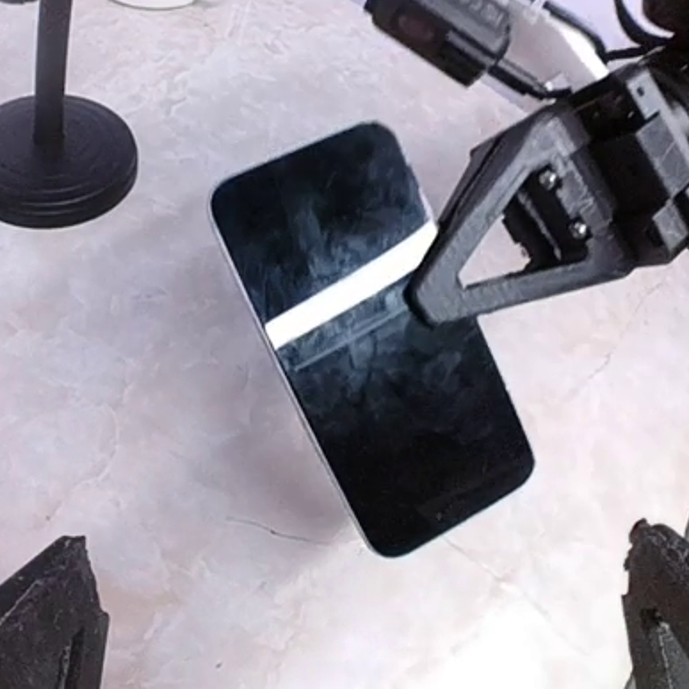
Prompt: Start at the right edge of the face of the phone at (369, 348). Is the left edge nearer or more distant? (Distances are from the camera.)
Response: nearer

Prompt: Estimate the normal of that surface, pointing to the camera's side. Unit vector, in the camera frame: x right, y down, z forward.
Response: (0.21, 0.10, -0.97)

